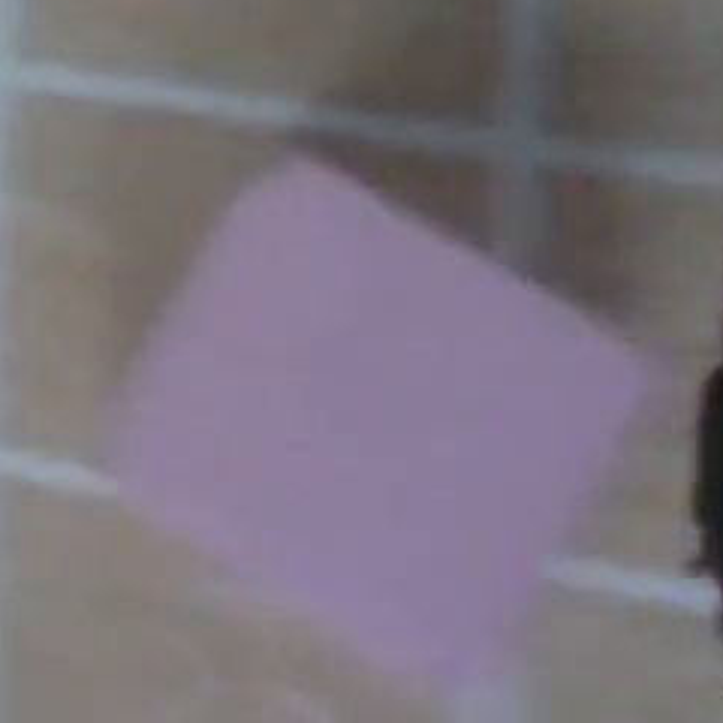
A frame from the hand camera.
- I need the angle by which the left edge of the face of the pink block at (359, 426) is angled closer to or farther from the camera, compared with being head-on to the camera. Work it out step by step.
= Normal (right, down, forward): (-0.02, 0.03, -1.00)
Result: 1° farther
